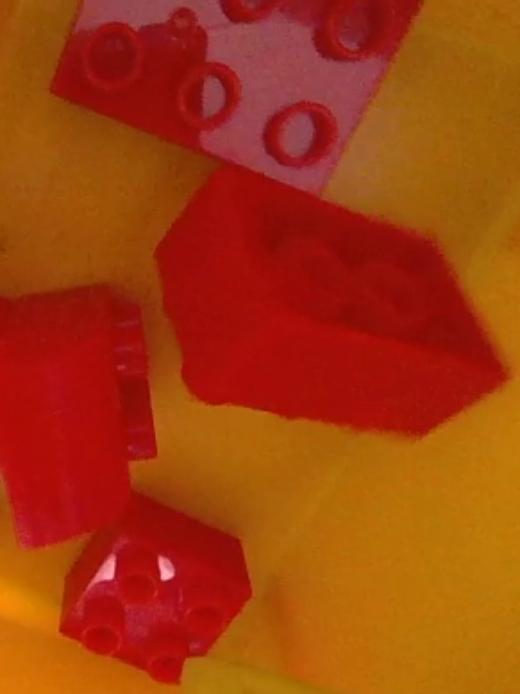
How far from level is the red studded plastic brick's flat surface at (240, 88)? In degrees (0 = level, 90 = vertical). 2°.
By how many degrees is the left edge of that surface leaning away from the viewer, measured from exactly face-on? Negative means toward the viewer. -7
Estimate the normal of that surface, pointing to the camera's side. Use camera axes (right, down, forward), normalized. x=0.15, y=0.37, z=-0.92
